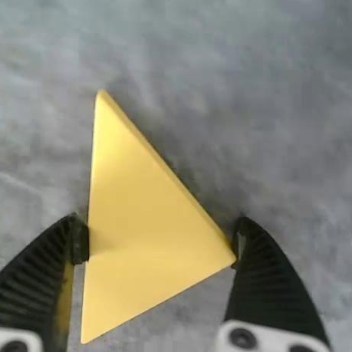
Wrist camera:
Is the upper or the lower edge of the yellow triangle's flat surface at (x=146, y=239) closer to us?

Upper

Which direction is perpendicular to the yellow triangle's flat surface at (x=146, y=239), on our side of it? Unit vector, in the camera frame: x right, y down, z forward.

[-0.02, 0.46, -0.89]

